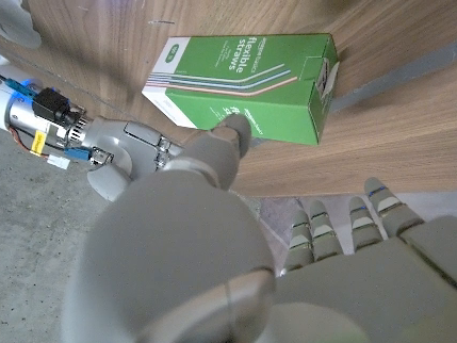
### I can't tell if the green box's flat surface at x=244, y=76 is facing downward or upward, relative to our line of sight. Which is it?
Upward.

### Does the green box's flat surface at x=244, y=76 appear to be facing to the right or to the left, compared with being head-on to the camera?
To the left.

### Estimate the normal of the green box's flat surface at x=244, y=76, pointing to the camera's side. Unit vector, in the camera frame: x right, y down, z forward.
x=-0.48, y=-0.41, z=-0.78

